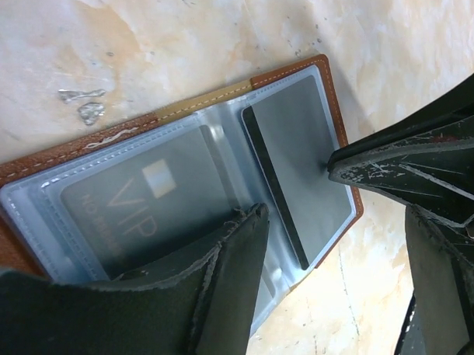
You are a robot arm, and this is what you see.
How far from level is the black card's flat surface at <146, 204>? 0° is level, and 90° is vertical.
1°
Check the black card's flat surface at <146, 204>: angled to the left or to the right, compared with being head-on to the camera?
Right
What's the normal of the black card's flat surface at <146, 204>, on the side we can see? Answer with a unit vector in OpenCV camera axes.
x=0.58, y=0.01, z=-0.81
